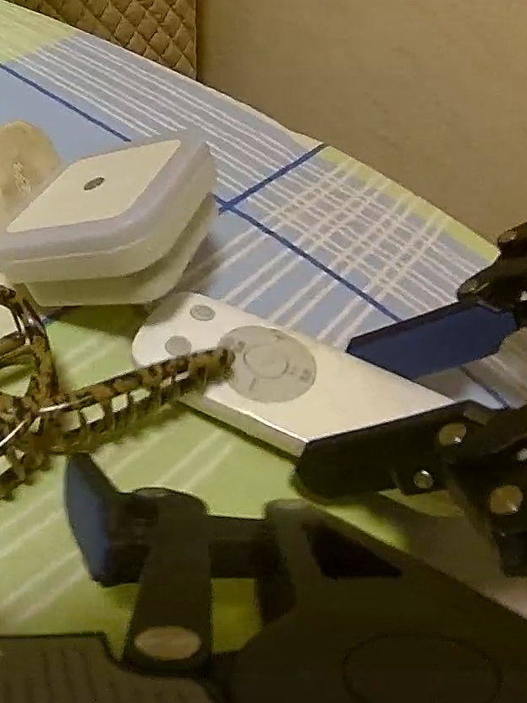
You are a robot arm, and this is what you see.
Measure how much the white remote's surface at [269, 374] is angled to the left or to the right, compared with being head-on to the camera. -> 6 degrees to the right
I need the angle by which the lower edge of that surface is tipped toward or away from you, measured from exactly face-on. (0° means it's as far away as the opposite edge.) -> 41 degrees toward me
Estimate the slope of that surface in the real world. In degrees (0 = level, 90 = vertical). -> 11 degrees
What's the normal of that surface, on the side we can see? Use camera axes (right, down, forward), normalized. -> [0.07, -0.68, -0.73]
